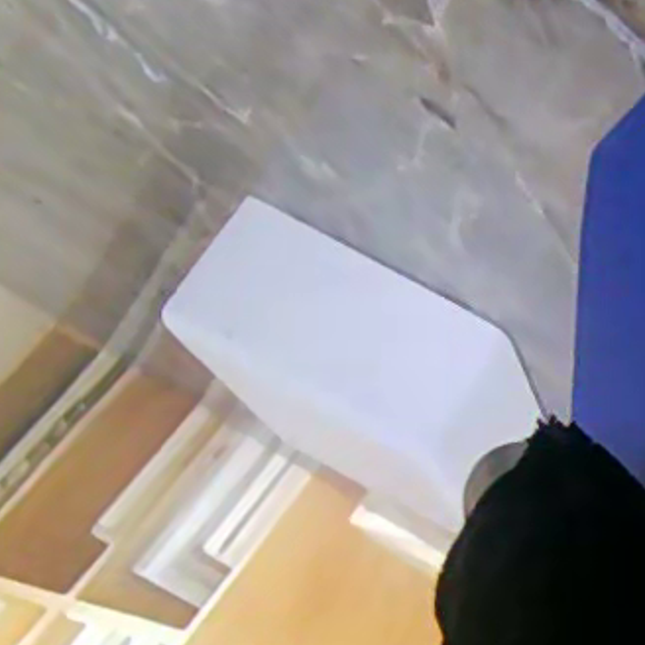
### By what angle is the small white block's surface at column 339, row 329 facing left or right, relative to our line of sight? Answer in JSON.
{"direction": "left", "degrees": 21}

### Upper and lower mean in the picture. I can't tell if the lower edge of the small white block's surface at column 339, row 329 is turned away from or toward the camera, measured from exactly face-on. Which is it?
Toward.

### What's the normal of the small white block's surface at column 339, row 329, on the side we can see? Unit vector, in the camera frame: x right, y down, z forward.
(-0.34, -0.41, -0.85)

